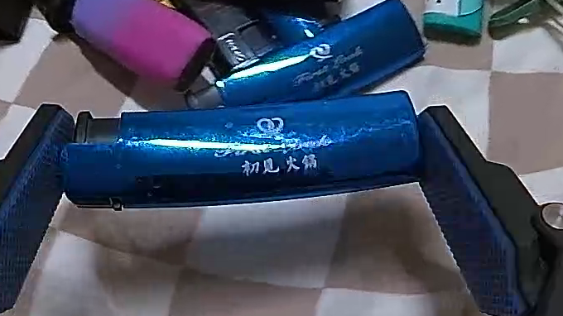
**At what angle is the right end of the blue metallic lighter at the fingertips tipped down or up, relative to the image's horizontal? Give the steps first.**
Ends: right 419,135; left 62,163
Result: up by 5 deg

